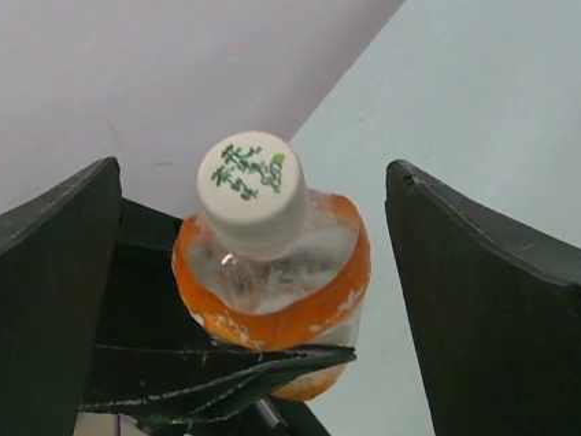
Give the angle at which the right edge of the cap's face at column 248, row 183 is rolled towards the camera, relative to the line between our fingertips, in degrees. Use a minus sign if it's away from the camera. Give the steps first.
Normal (right, down, forward): (-0.07, -0.29, -0.95)
Line between the fingertips: (1.00, -0.01, 0.05)
Result: 7
